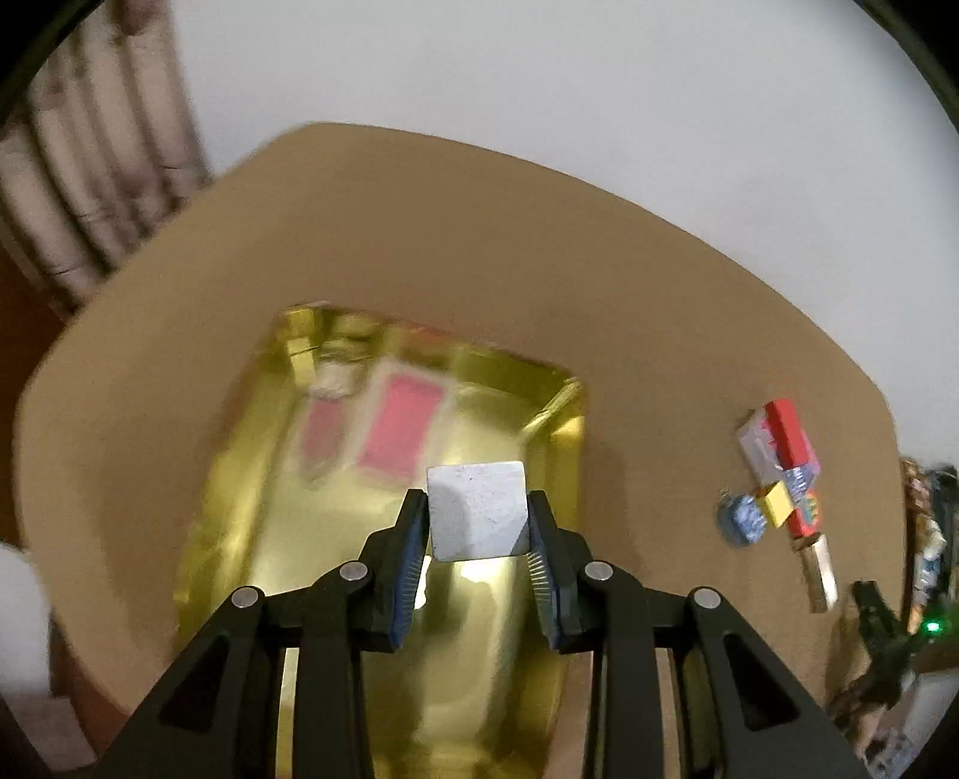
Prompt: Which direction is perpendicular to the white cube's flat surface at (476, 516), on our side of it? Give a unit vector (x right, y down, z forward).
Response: (0.04, -0.21, -0.98)

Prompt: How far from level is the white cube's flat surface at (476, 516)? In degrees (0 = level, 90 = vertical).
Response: 17°

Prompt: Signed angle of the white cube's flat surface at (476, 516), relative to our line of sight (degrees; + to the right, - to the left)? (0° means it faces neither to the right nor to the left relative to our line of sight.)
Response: 2

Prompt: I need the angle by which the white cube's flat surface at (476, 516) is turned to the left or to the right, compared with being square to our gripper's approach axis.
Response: To the right by 2°

